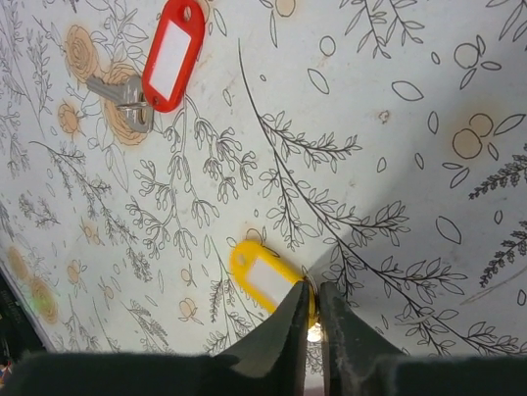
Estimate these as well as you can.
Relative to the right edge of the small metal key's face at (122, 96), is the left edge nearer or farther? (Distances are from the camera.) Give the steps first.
Normal (right, down, forward): (-0.63, 0.15, -0.76)
Result: farther
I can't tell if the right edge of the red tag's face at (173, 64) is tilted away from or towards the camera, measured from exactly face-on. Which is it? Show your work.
Normal (right, down, forward): (-0.59, 0.18, -0.79)
Result: towards
